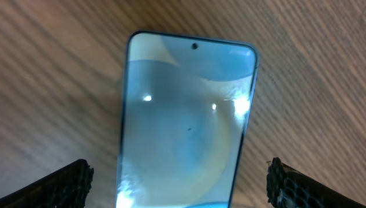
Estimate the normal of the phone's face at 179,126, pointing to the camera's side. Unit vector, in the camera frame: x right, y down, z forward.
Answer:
[0.05, 0.18, -0.98]
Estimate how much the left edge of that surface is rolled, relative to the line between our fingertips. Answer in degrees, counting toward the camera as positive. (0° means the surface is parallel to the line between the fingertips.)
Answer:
3
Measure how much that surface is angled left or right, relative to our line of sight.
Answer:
right by 2°
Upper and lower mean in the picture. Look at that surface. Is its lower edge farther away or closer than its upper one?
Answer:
farther away
